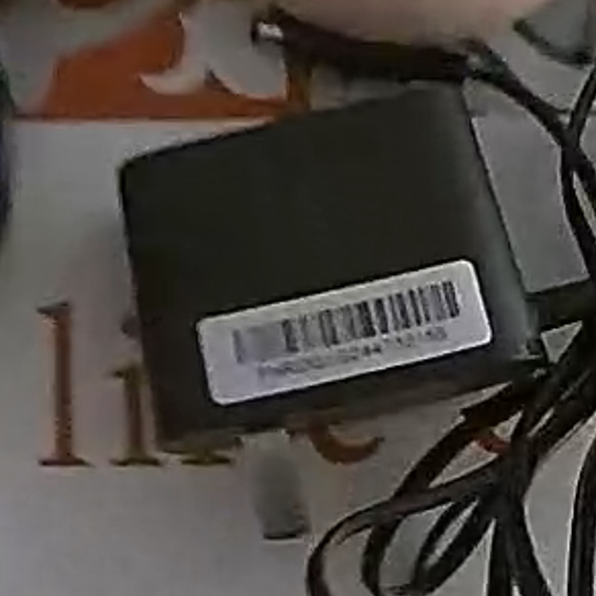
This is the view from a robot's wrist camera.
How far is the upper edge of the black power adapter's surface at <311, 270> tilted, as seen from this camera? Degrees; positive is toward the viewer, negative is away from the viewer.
-16
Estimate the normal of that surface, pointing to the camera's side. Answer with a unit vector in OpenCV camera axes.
[-0.08, -0.26, -0.96]
